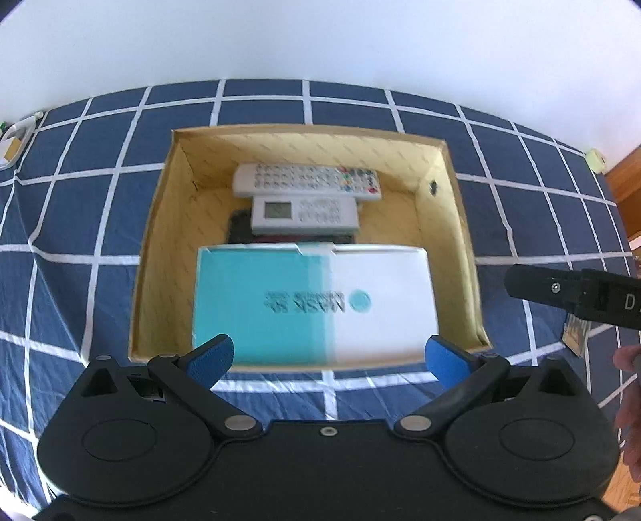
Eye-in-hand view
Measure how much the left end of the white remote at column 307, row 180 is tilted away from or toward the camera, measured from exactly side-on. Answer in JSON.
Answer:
{"direction": "toward", "degrees": 7}
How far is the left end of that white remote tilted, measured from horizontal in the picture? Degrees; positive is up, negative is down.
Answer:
1
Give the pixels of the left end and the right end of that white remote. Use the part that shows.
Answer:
column 233, row 181 and column 382, row 184
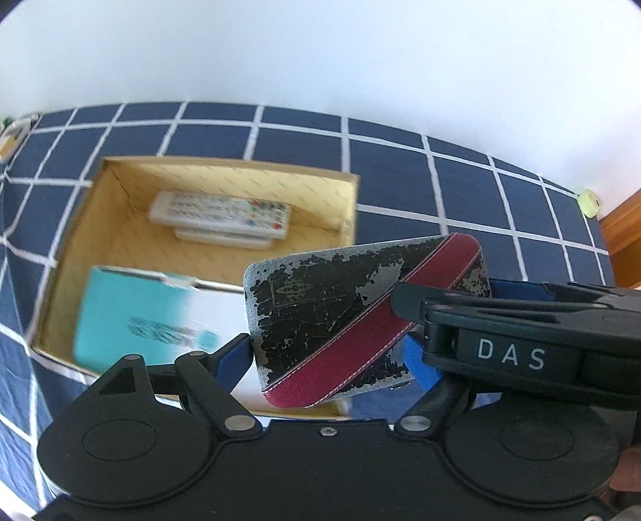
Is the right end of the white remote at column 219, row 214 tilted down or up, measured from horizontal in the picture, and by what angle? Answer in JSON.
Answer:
{"direction": "down", "degrees": 8}
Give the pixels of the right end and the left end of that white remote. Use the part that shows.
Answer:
column 288, row 224 and column 150, row 205
